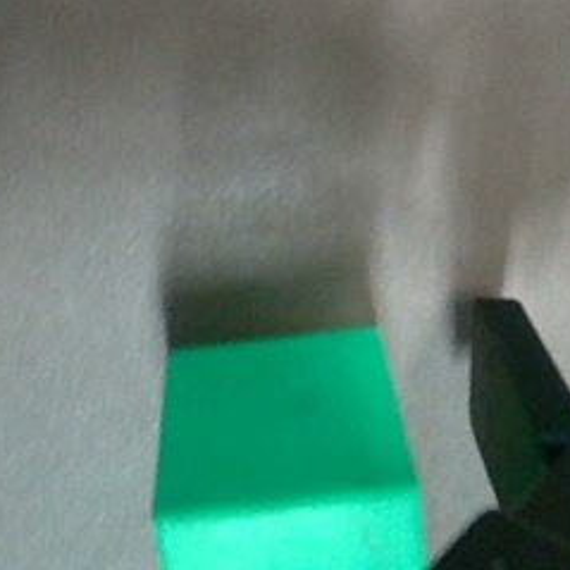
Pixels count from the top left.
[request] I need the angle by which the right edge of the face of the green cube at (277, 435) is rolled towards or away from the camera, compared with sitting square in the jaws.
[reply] 3° towards
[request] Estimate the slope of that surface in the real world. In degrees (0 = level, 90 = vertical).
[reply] 88°
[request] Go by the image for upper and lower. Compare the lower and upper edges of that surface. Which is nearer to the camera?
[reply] lower
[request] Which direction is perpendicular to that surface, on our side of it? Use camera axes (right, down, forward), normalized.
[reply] x=-0.06, y=-0.86, z=-0.50
